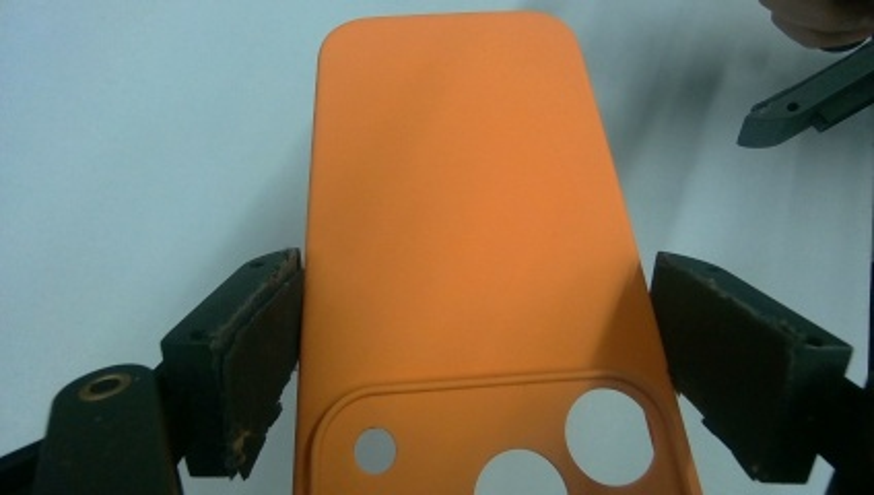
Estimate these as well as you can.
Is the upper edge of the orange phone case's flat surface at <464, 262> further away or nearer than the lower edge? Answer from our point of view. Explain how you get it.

Normal (right, down, forward): (0.00, -0.41, -0.91)
Result: further away

